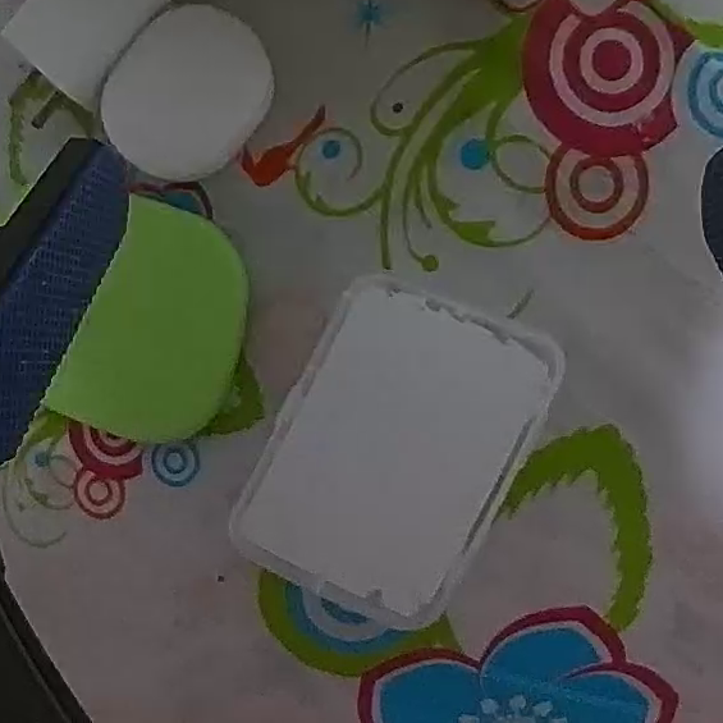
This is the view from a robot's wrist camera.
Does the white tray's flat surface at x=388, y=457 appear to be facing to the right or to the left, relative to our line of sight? left
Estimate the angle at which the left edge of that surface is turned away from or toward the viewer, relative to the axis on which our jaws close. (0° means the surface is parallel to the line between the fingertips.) 8° away
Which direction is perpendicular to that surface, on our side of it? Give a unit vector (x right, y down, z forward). x=-0.19, y=0.00, z=-0.98
